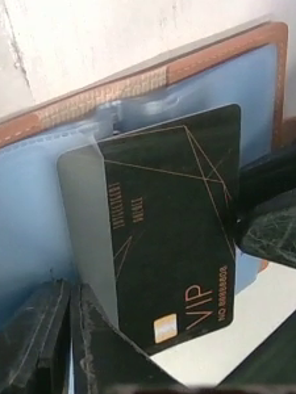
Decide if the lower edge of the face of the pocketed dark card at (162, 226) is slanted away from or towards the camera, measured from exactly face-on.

away from the camera

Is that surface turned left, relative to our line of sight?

nope

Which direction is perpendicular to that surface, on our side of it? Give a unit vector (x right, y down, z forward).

[0.50, 0.40, -0.77]

